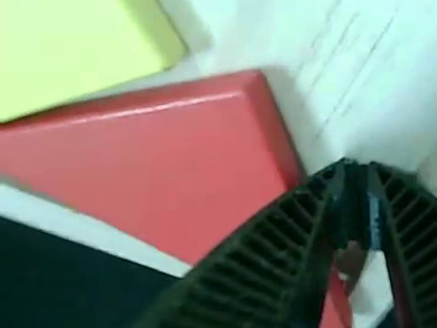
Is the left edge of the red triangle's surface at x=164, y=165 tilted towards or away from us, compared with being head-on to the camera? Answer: Away from us.
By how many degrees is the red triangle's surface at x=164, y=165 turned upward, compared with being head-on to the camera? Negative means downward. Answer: -44
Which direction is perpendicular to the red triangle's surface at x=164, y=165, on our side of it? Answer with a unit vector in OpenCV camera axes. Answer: [-0.28, 0.65, -0.70]
